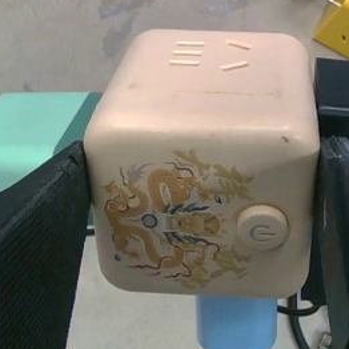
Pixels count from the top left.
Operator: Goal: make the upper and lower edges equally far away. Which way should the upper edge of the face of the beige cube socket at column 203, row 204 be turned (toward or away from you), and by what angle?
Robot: Turn it 37° away from me.
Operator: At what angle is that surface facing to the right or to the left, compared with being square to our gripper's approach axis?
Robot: 2° left.
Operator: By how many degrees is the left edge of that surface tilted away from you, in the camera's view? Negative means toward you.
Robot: 6
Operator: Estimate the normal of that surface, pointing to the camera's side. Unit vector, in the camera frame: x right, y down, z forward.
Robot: [-0.13, 0.55, -0.82]
